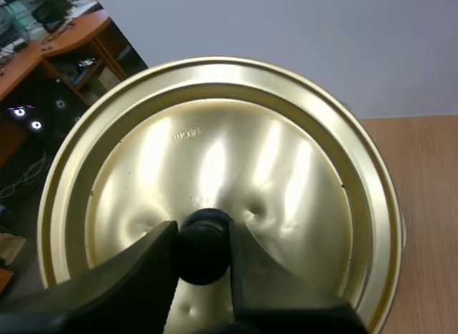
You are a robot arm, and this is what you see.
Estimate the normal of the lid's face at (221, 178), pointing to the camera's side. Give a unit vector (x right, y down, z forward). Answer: x=-0.10, y=-0.06, z=-0.99
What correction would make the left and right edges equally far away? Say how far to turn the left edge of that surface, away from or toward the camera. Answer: turn it toward the camera by 8°
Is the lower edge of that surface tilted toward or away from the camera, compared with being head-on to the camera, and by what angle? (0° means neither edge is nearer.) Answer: toward by 1°
